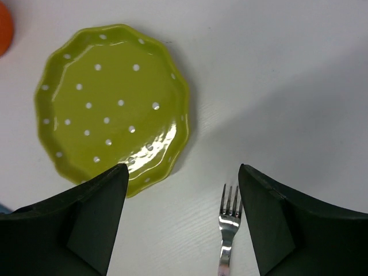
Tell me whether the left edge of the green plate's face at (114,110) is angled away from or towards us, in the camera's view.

away from us

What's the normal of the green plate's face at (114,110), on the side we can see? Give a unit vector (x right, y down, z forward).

[-0.22, 0.07, -0.97]

